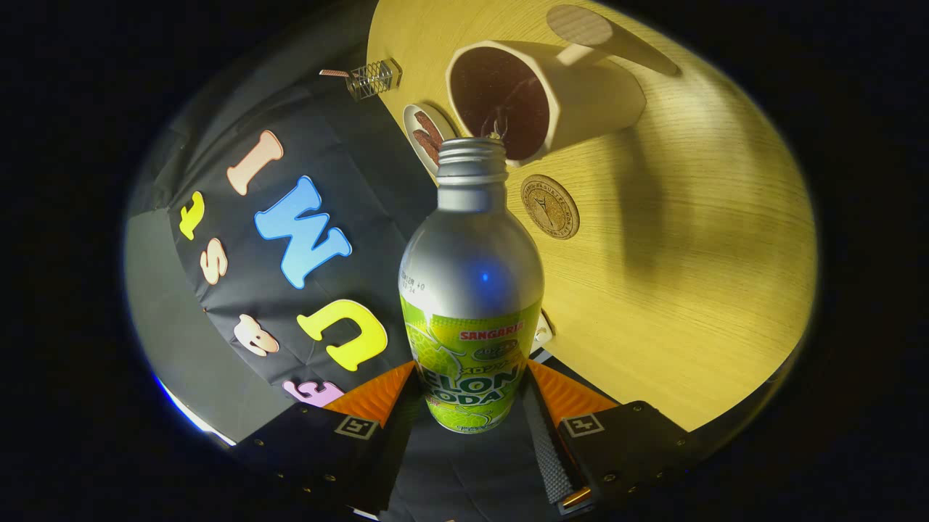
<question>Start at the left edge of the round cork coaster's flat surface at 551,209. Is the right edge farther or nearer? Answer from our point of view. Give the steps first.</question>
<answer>Normal (right, down, forward): (-0.82, 0.54, -0.17)
Result: nearer</answer>
